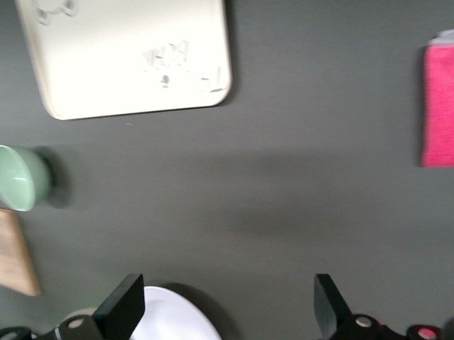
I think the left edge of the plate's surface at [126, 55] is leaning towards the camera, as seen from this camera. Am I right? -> no
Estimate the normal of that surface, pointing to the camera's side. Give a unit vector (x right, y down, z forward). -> x=-0.48, y=0.24, z=-0.85
